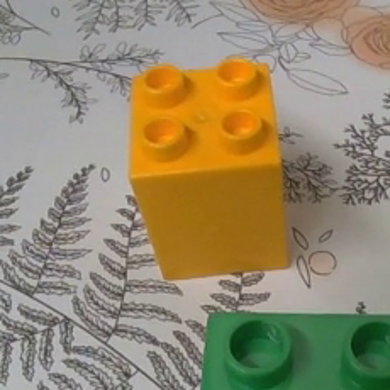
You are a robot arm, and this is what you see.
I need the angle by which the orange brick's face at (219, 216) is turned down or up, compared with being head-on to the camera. 51° down.
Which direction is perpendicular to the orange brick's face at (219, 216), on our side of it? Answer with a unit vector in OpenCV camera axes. x=0.02, y=0.75, z=-0.66
